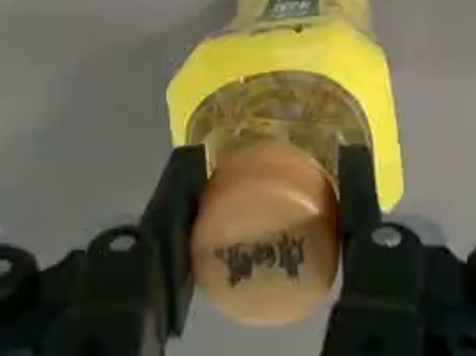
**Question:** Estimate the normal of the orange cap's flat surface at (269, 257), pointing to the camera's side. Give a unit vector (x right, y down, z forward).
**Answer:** [-0.10, 0.30, -0.95]

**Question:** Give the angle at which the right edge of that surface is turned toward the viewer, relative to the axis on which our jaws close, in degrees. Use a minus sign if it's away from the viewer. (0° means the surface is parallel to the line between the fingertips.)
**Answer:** 0

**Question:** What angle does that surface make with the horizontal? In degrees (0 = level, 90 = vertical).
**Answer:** 8 degrees

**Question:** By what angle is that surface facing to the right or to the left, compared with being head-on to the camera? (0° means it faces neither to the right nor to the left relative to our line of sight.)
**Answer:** left by 3 degrees

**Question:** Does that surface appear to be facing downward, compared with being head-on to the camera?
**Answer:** yes

